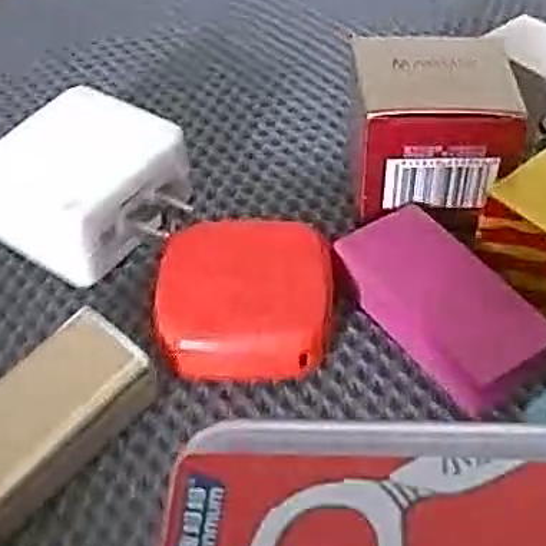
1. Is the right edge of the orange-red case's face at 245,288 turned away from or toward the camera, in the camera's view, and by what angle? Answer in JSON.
{"direction": "toward", "degrees": 3}
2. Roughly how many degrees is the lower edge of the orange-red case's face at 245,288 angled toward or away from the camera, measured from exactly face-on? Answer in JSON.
{"direction": "toward", "degrees": 34}
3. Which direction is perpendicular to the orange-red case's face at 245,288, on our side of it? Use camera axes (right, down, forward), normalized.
x=-0.02, y=-0.58, z=-0.82
